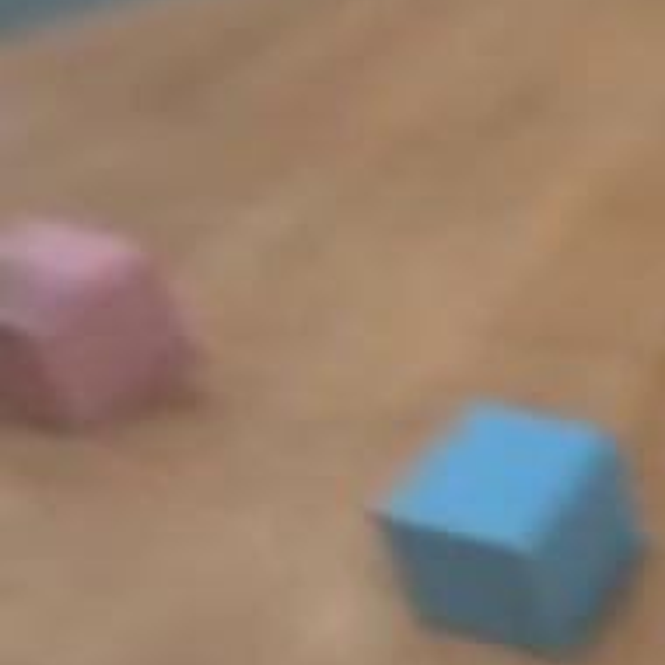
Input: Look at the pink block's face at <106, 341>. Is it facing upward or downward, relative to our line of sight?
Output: down
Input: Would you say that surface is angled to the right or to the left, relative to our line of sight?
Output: right
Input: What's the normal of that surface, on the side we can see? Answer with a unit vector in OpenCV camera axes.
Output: [0.72, 0.24, -0.65]
